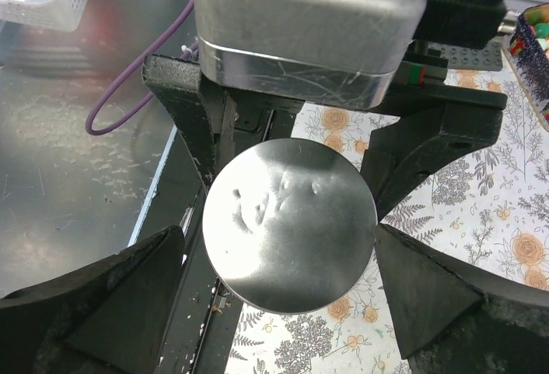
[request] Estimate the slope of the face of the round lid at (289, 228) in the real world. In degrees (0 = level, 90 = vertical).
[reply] 6°
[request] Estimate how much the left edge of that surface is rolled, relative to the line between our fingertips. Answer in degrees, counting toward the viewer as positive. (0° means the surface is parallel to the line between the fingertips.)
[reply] 2
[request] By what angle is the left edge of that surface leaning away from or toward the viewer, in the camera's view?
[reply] 3° toward
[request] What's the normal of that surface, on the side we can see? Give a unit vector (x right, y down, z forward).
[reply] x=0.01, y=-0.20, z=-0.98
